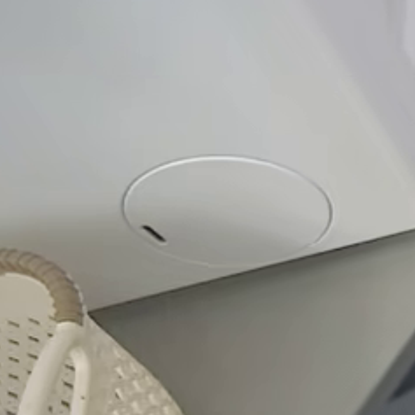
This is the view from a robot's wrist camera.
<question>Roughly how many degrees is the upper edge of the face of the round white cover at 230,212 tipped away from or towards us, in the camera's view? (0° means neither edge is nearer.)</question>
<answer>56 degrees towards</answer>
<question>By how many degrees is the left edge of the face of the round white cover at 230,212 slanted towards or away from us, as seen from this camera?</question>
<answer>5 degrees away</answer>
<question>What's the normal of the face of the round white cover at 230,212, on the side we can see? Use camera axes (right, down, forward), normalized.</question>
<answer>x=-0.06, y=0.82, z=-0.57</answer>
